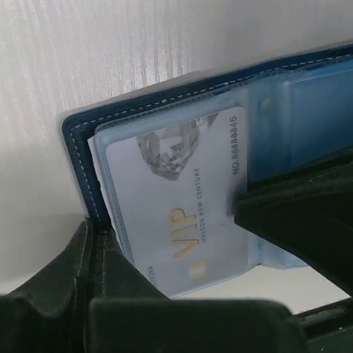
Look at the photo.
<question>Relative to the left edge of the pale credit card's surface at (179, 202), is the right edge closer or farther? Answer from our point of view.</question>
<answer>farther</answer>
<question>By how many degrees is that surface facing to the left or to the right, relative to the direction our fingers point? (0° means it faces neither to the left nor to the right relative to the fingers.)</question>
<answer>to the right by 13°</answer>
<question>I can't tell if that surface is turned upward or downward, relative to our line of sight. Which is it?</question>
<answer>downward</answer>
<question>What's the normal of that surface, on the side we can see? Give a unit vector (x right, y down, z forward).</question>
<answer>[0.36, 0.44, -0.83]</answer>
